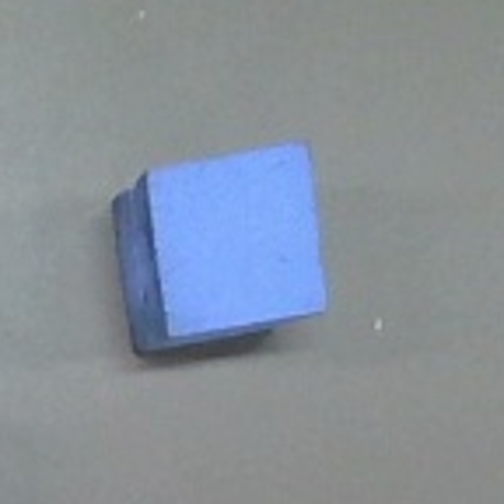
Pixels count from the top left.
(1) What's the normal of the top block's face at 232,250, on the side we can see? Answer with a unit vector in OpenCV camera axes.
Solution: x=0.22, y=-0.09, z=-0.97
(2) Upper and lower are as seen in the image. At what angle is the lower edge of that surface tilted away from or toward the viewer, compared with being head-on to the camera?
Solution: Toward by 5°.
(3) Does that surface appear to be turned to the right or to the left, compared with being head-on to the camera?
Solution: Right.
